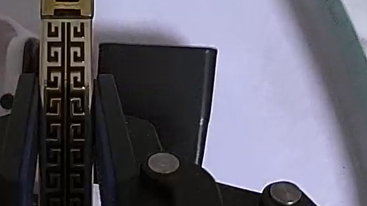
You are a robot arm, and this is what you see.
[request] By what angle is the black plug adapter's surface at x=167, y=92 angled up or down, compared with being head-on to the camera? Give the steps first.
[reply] Normal (right, down, forward): (0.04, 0.00, -1.00)
Result: Up by 2°
